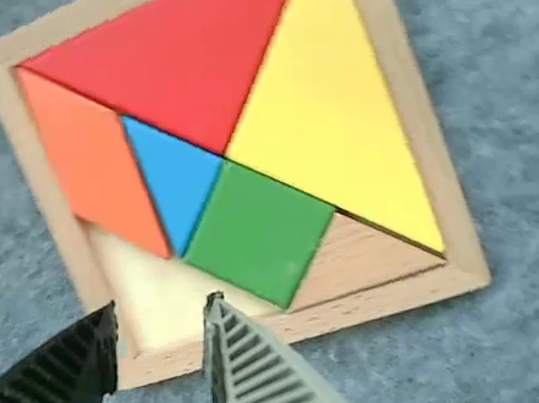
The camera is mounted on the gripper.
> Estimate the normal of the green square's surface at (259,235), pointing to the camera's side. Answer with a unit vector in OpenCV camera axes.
(0.04, 0.10, -0.99)
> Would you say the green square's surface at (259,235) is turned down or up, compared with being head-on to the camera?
down
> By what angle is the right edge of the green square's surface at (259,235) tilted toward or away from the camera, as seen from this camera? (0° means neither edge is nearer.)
away by 1 degree
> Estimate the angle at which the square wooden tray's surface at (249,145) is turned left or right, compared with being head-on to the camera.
0 degrees
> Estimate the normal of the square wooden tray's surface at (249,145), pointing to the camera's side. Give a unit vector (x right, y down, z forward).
(0.03, 0.11, -0.99)
